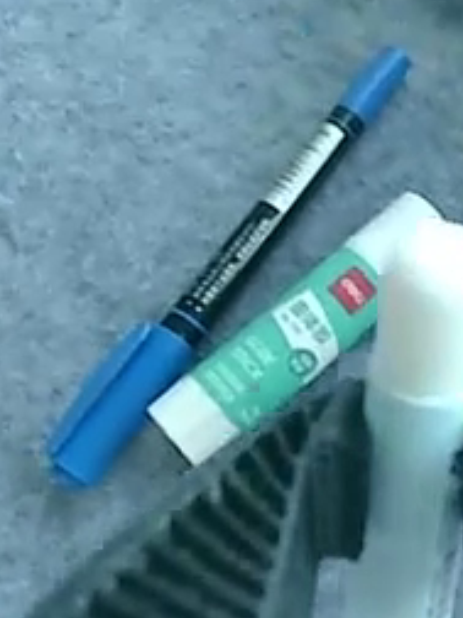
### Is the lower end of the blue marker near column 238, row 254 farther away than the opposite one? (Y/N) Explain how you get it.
Ends: lower column 57, row 474; upper column 403, row 53
Axis, upper to lower (right, down, forward): [-0.60, 0.77, -0.23]
Result: N

